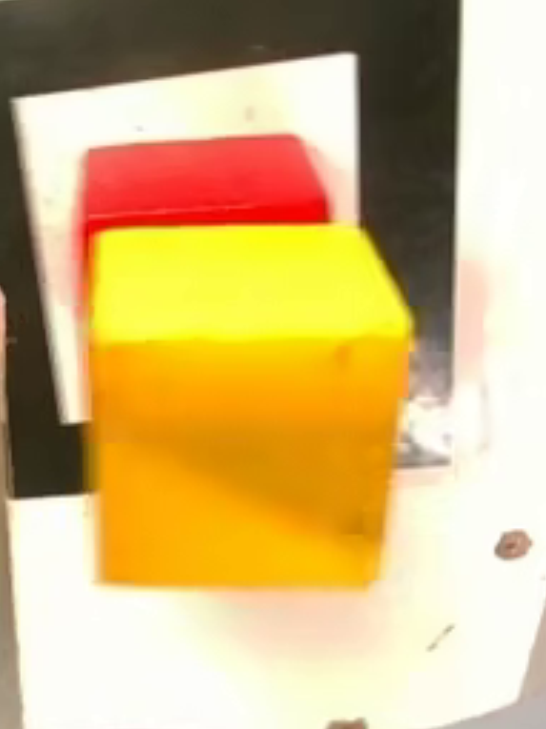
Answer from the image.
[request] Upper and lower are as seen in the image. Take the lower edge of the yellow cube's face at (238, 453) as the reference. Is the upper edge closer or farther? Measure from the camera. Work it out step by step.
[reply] Normal (right, down, forward): (0.10, 0.47, -0.88)
Result: Closer
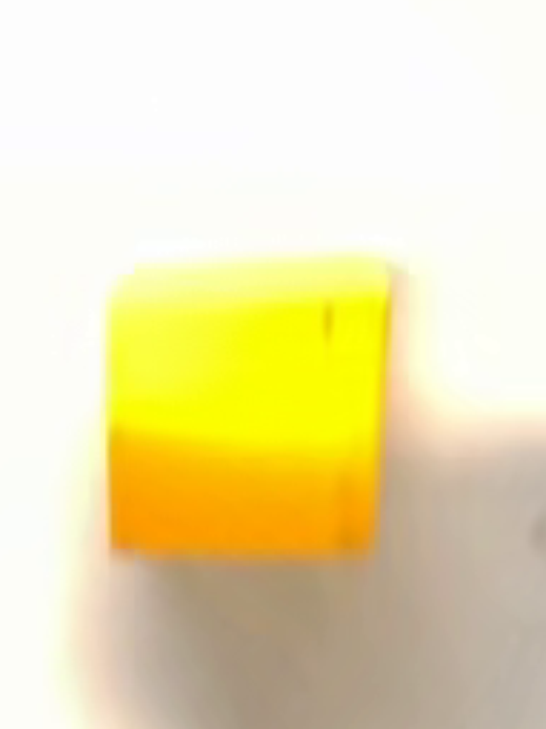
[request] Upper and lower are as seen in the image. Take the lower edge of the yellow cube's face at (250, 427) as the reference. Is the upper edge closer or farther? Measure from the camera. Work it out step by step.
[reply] Normal (right, down, forward): (0.04, 0.18, -0.98)
Result: Closer
